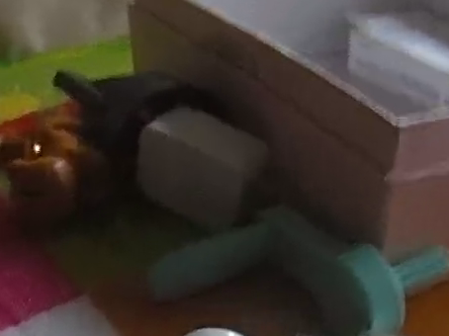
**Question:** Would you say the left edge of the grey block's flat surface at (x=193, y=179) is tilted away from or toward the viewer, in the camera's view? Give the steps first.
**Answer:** Normal (right, down, forward): x=-0.47, y=0.35, z=-0.81
Result: Away from the viewer

